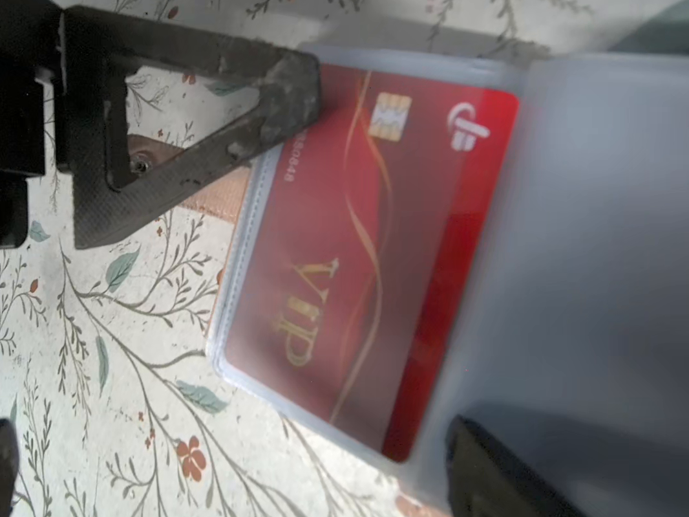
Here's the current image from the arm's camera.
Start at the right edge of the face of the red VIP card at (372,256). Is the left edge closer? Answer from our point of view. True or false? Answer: false
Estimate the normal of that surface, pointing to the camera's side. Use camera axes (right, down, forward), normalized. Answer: [-0.32, 0.00, -0.95]
